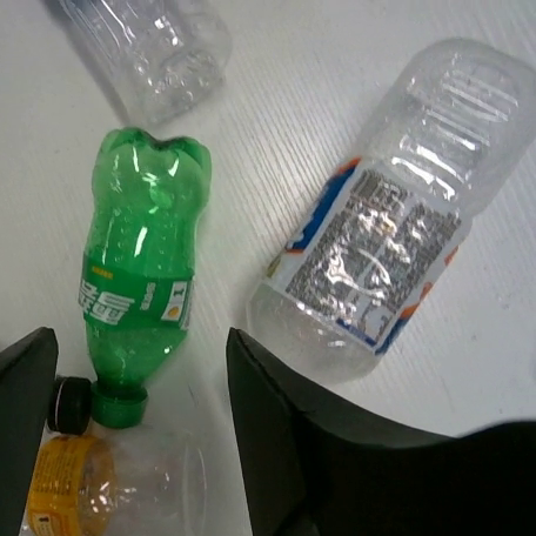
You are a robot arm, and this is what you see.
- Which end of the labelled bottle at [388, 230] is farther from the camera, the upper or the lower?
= upper
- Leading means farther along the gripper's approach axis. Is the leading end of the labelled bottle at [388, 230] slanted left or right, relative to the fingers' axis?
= right
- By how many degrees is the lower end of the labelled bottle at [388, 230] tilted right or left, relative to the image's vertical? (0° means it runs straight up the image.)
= 34° left
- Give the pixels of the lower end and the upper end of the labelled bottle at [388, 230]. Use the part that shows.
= [295, 370] and [506, 52]
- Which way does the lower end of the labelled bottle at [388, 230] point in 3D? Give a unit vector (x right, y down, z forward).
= x=-0.54, y=0.84, z=-0.12
